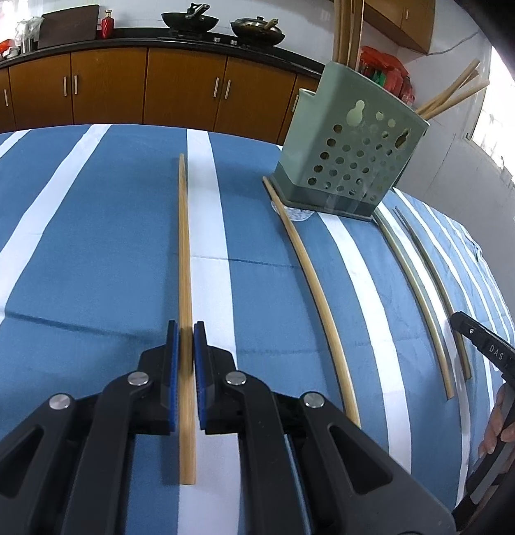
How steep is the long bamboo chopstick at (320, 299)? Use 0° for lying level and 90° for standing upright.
1 degree
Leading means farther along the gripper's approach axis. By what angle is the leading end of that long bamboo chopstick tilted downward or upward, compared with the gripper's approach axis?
37 degrees up
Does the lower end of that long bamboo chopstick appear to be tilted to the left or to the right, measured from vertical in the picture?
Right
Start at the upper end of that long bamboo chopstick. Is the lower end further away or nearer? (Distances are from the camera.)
Nearer
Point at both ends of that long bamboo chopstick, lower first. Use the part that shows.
(354, 428) and (263, 177)
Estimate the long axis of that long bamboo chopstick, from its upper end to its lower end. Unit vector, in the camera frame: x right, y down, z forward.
x=0.24, y=0.79, z=-0.57
